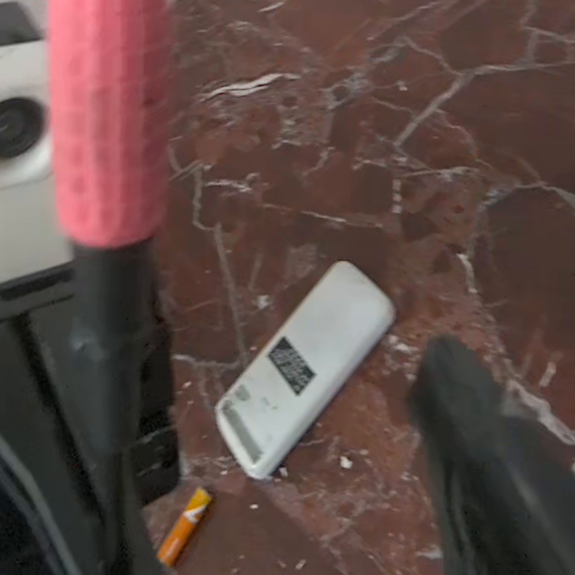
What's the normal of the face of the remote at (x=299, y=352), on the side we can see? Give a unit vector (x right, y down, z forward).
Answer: (-0.47, -0.44, -0.77)
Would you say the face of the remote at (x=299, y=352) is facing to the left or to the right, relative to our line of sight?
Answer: To the left
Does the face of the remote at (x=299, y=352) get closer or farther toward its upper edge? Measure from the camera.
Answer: Farther
